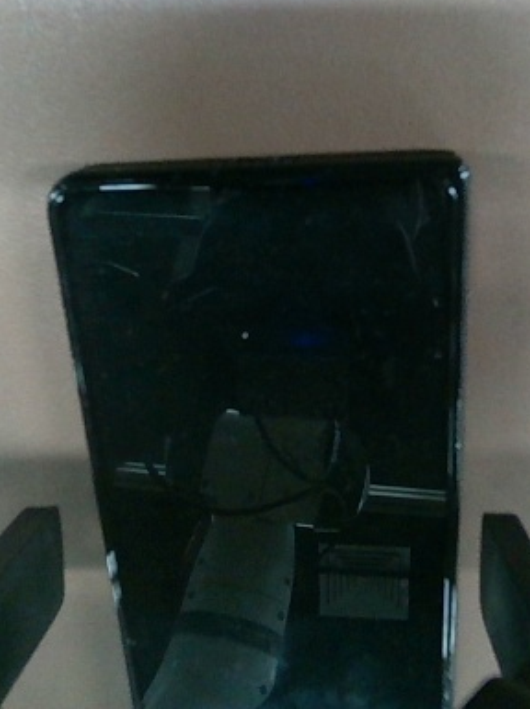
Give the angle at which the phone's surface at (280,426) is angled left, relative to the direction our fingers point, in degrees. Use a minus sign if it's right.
1
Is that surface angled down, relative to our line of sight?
yep
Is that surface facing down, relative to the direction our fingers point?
yep
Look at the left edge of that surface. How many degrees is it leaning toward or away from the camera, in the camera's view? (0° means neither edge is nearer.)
4 degrees away from the camera
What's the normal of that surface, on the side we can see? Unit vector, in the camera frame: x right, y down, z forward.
[-0.09, 0.41, -0.91]
